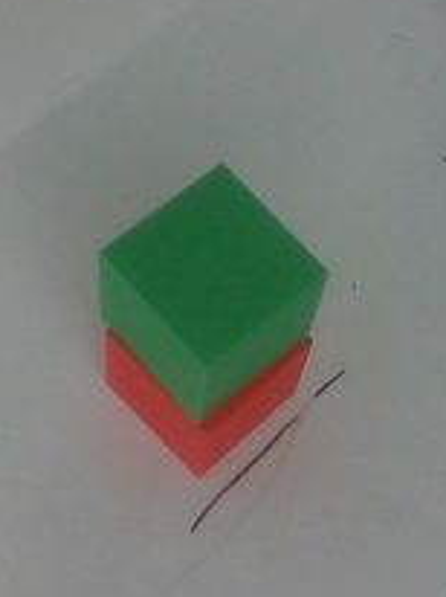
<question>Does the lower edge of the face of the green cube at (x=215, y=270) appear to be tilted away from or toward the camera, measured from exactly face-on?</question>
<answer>Toward the camera</answer>
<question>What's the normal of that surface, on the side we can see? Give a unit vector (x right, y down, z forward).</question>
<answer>[0.09, -0.26, -0.96]</answer>
